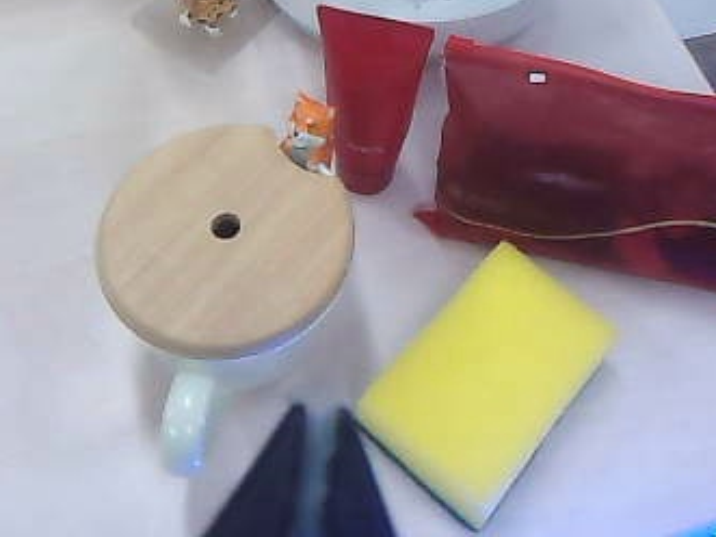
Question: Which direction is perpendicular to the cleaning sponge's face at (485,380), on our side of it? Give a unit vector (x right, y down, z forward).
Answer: (0.05, -0.42, -0.91)

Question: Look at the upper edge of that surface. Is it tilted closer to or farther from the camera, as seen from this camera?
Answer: farther

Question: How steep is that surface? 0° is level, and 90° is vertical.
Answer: 2 degrees

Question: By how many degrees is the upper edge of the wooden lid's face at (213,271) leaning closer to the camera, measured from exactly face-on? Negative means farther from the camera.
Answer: -26

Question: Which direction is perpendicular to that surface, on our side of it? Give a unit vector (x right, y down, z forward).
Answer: (0.04, -0.43, -0.90)

